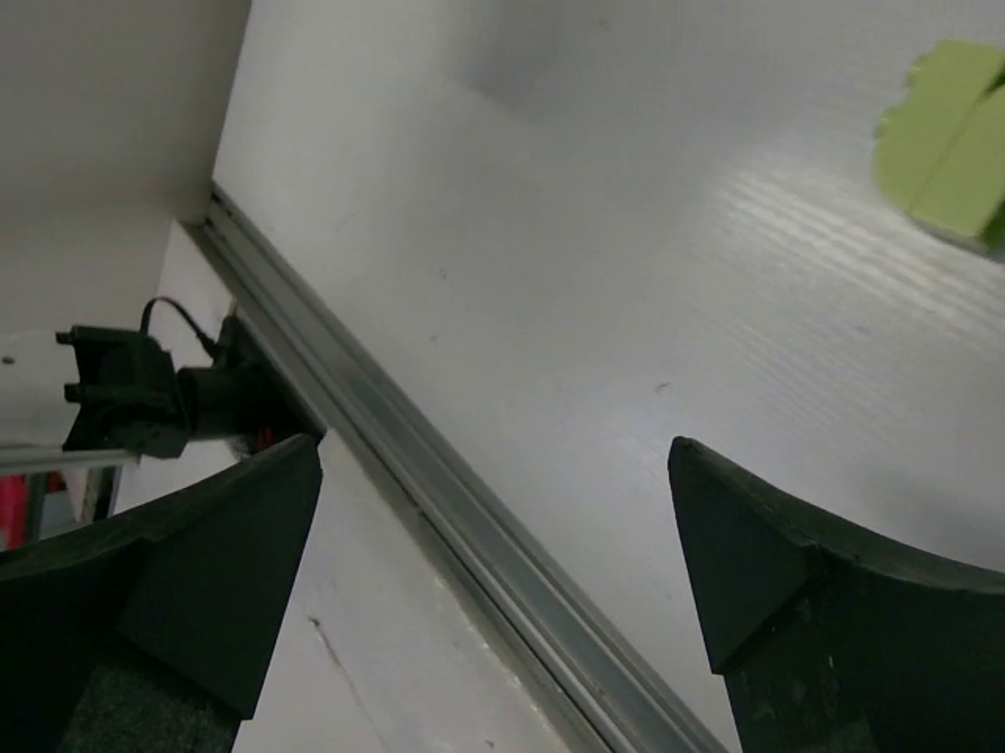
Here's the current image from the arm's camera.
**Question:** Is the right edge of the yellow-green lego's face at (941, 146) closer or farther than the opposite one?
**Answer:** Closer.

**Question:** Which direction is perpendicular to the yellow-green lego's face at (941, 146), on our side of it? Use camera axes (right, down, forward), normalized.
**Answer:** [-0.72, -0.02, -0.69]

